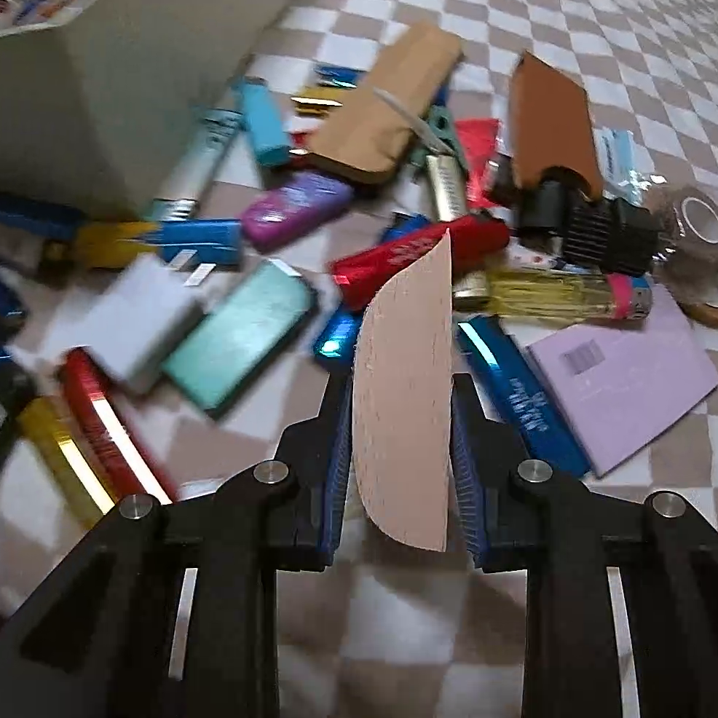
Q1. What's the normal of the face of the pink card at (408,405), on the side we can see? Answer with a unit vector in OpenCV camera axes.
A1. x=-0.17, y=-0.40, z=-0.90

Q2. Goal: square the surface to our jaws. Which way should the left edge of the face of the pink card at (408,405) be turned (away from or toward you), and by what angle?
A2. Turn it 5 degrees toward me

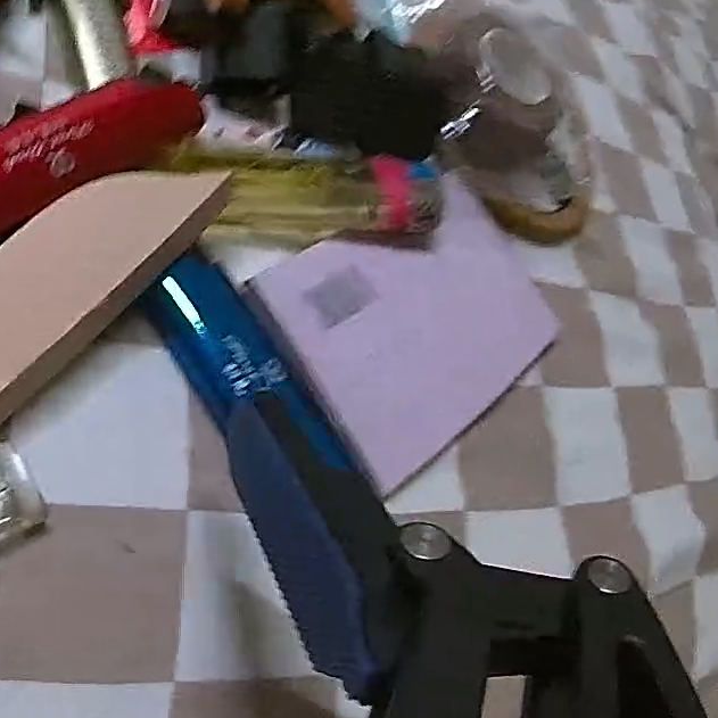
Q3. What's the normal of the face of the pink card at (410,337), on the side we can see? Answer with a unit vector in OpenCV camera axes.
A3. x=0.52, y=-0.34, z=-0.78

